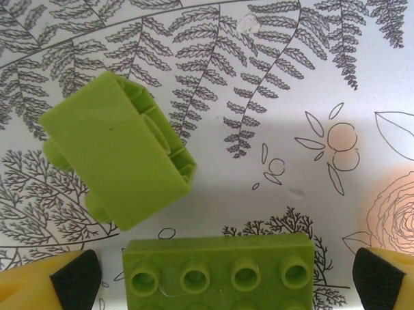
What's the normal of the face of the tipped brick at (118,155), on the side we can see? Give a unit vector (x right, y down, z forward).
x=-0.02, y=0.13, z=-0.99
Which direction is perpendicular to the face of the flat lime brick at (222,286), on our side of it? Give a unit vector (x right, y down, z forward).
x=-0.02, y=0.11, z=-0.99
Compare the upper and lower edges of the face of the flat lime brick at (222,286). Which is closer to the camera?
Upper
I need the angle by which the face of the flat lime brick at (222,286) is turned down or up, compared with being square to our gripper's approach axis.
17° up
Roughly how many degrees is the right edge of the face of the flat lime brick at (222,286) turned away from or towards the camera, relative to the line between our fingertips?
2° away
